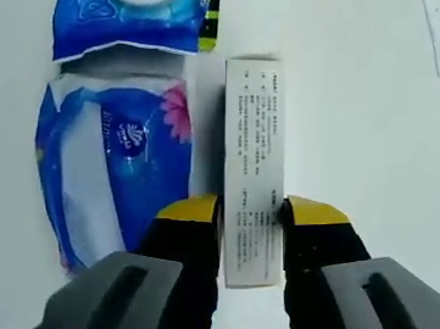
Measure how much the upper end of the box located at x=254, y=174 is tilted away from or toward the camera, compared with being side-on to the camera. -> 8° toward
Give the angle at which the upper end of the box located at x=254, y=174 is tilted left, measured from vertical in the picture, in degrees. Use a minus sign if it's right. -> 0
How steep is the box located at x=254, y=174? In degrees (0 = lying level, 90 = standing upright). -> 3°
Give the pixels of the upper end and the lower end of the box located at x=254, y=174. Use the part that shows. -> x=254, y=59 and x=254, y=287
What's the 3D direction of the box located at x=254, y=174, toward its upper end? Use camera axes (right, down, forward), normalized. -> [0.01, -1.00, -0.08]
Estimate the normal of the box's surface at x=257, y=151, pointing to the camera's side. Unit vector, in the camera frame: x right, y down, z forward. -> [-0.08, 0.10, -0.99]
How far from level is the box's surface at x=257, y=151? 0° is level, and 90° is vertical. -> 11°
